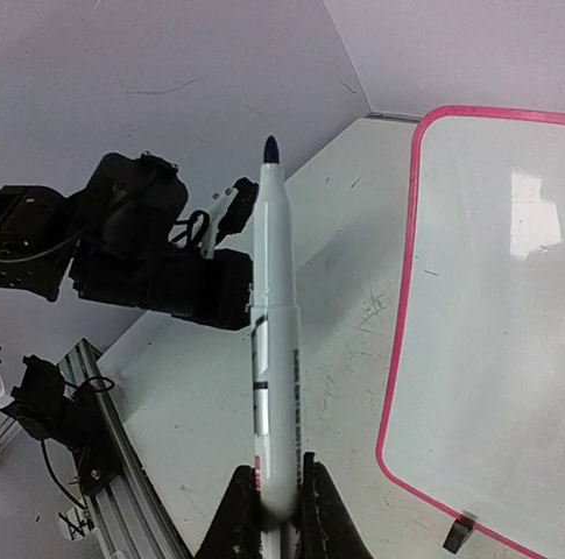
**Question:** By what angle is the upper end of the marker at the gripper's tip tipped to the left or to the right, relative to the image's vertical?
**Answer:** 1° to the left.

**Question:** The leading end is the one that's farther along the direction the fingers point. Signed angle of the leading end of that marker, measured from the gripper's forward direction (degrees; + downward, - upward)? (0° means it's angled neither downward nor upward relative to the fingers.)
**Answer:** -56

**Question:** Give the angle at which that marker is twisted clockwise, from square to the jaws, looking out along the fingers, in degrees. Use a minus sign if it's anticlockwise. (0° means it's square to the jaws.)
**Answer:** -1

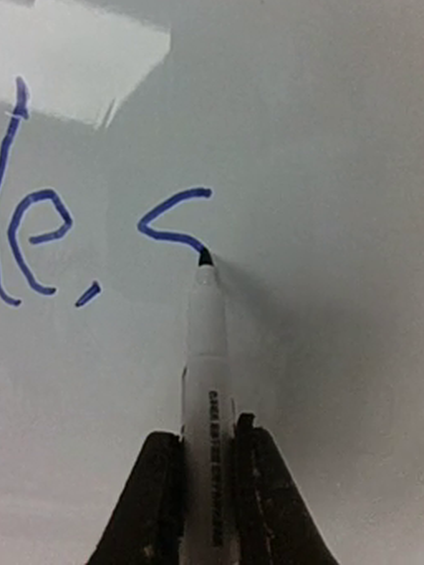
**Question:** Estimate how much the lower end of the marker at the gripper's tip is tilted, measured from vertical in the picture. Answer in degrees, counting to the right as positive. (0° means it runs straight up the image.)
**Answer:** 1

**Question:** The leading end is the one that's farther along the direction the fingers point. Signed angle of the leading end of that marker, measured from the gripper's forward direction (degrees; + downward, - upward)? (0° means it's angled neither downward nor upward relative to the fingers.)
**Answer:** 8

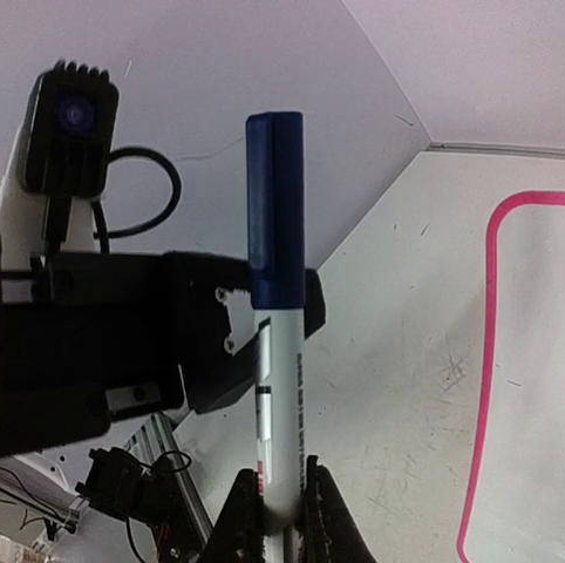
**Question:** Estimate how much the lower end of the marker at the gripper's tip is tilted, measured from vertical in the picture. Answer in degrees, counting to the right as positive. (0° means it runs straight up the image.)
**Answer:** 1

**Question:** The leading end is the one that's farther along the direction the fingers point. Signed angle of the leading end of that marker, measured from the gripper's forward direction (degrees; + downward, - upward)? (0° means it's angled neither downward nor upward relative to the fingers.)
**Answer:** -66

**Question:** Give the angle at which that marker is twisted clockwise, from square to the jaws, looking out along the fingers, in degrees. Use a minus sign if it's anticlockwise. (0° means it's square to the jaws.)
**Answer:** -1

